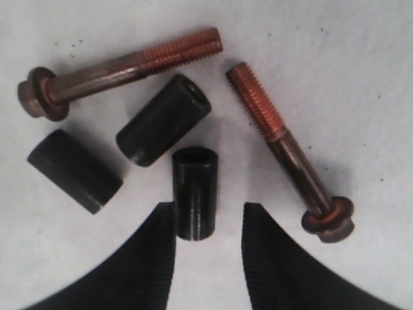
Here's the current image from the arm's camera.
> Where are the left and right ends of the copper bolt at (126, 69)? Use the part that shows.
(20, 103) and (220, 38)
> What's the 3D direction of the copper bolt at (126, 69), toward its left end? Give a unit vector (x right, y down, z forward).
[-0.95, 0.26, 0.15]
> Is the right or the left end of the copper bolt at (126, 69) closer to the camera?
The right end.
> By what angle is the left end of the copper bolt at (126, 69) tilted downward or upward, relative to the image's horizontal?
18 degrees downward.
